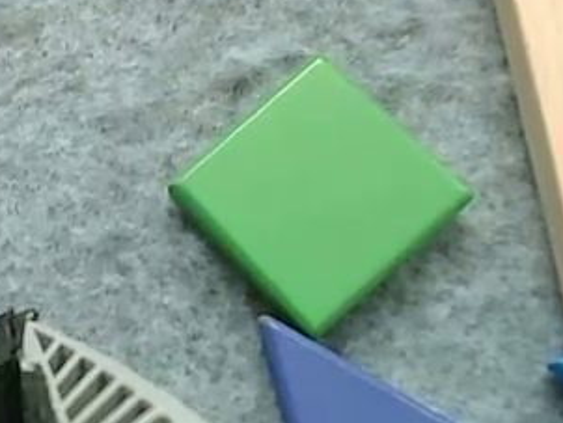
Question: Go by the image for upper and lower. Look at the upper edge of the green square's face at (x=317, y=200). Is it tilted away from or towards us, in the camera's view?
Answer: Away

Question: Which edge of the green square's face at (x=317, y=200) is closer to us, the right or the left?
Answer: Left

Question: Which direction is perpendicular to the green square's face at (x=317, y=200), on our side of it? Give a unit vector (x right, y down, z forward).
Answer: (0.10, -0.24, -0.97)

